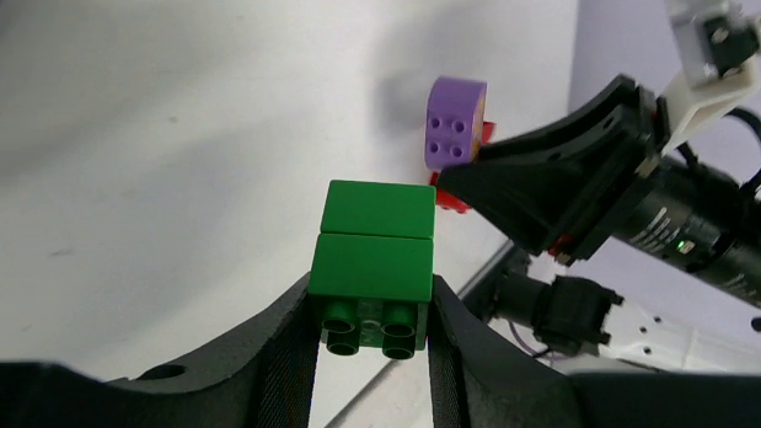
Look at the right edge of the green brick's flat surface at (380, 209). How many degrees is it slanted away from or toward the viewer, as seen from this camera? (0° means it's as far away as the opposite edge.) 0 degrees
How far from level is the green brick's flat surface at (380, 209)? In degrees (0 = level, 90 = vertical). 72 degrees
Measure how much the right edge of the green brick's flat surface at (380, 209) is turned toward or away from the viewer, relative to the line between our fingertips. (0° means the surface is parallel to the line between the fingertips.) 1 degree away from the viewer
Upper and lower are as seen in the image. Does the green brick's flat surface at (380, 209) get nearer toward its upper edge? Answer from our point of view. No
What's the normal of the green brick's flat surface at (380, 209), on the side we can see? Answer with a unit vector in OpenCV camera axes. (0.01, -0.62, -0.79)
